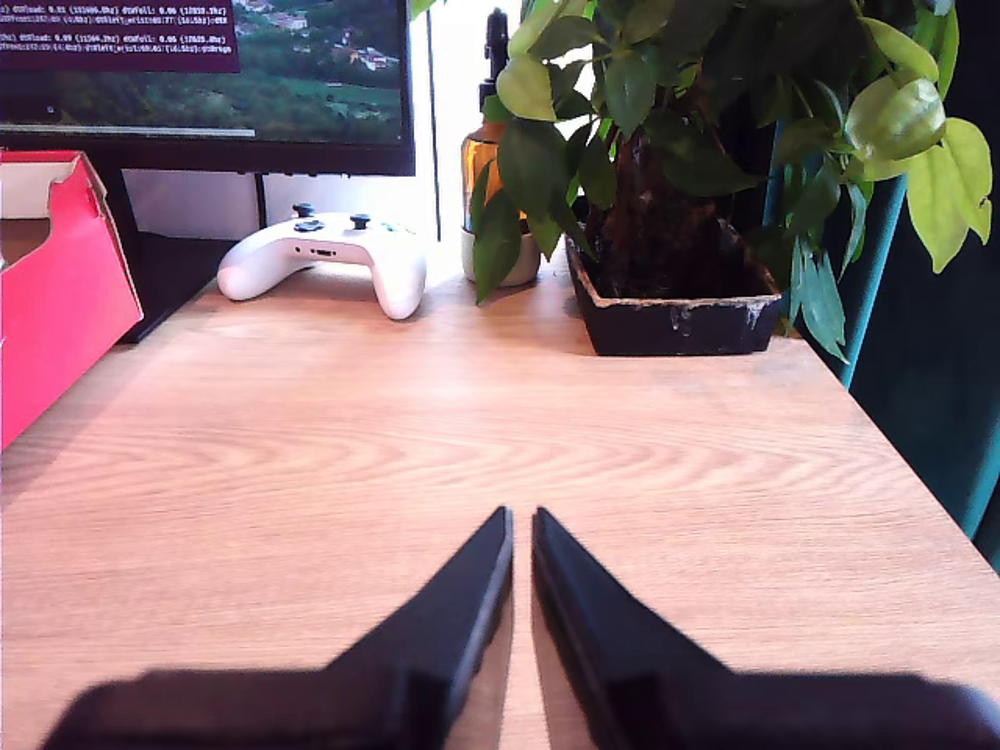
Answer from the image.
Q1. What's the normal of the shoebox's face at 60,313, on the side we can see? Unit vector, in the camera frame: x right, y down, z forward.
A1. x=1.00, y=0.05, z=-0.04

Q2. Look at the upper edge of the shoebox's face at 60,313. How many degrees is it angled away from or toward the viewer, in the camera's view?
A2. toward the viewer by 3°

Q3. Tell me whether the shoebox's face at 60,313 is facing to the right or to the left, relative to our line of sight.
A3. to the right

